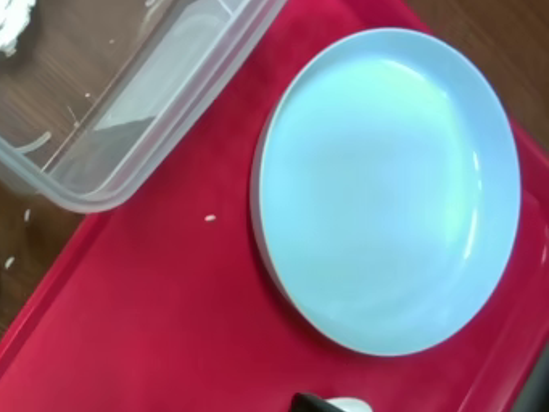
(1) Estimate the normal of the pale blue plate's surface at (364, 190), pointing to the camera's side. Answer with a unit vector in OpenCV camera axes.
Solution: [0.62, -0.03, -0.79]
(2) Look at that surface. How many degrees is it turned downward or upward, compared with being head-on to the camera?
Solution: 4° up
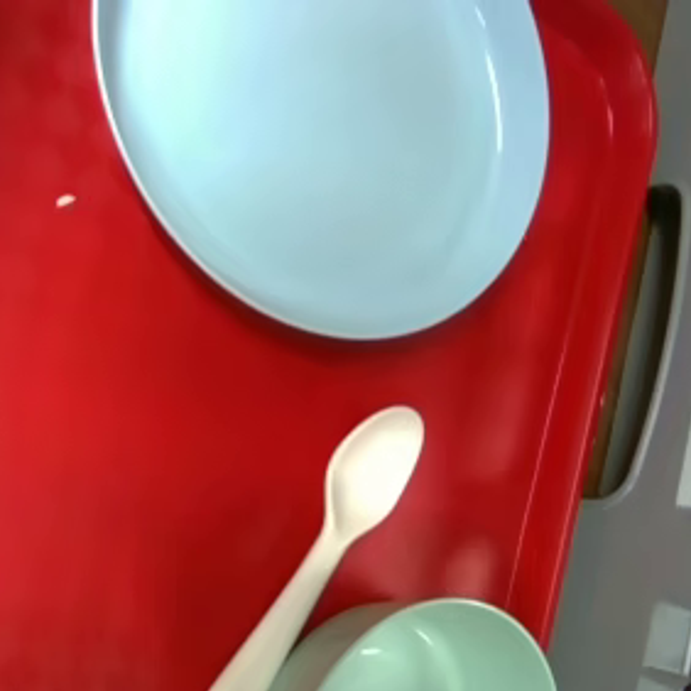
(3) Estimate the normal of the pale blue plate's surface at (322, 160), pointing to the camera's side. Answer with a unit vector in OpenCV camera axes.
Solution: [0.52, -0.08, -0.85]
